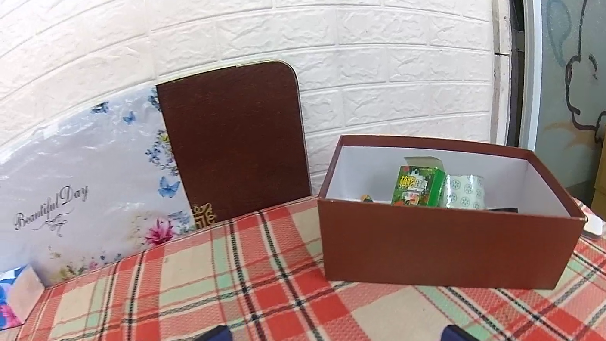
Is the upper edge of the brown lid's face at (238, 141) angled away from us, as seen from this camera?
No

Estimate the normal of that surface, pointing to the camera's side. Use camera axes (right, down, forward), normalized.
(0.31, 0.25, -0.92)

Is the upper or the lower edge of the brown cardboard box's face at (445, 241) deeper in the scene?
Lower

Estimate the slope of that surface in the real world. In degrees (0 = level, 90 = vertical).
84 degrees

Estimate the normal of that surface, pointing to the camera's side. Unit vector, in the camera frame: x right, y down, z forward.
(-0.23, 0.48, -0.84)

